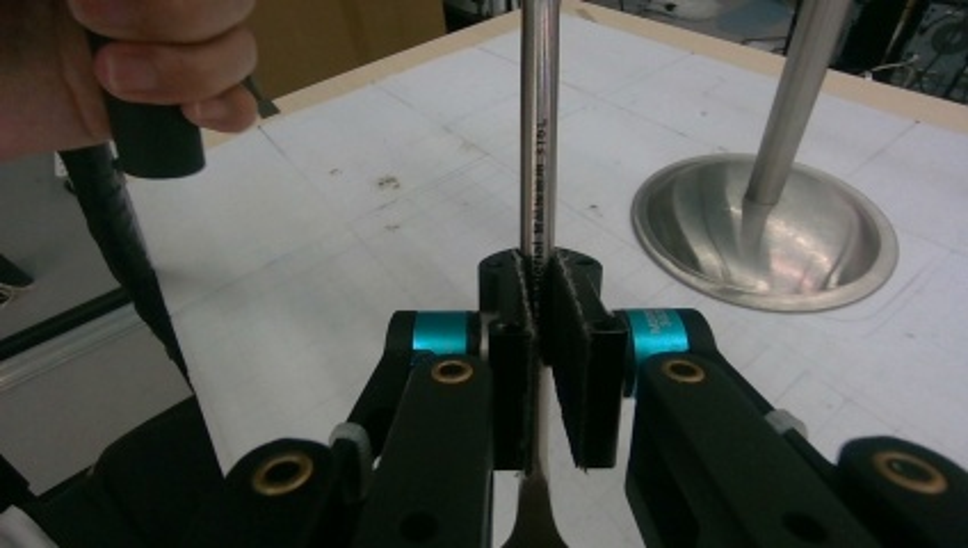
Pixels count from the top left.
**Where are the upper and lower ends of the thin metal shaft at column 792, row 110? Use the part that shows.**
column 828, row 0 and column 761, row 204

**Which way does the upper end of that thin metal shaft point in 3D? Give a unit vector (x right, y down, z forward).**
x=-0.12, y=-0.71, z=-0.70

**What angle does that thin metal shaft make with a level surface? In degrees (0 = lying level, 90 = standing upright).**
89°

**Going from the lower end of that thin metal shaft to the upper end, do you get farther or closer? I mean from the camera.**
closer

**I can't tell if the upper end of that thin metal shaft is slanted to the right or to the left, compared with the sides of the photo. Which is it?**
to the right

